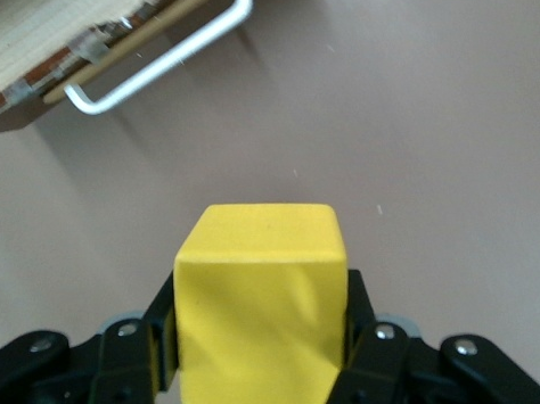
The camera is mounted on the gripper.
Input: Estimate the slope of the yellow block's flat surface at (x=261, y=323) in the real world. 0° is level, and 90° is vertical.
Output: 6°
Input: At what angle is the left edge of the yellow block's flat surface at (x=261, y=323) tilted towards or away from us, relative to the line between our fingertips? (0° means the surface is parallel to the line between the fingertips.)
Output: 0°
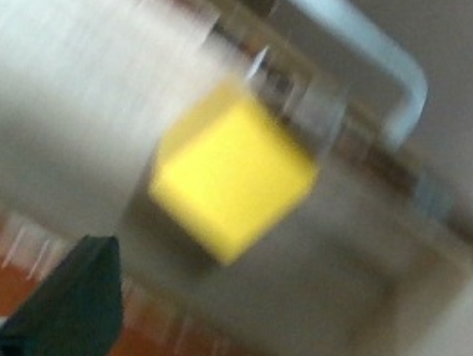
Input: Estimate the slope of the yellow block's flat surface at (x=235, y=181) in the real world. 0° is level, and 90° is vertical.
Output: 4°
